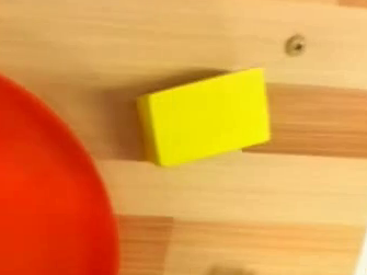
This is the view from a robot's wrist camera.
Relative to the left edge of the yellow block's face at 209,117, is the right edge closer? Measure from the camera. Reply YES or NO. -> NO
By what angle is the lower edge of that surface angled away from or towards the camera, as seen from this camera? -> Away from the camera by 16°.
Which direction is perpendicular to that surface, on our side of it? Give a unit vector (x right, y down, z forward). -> (0.19, 0.28, -0.94)
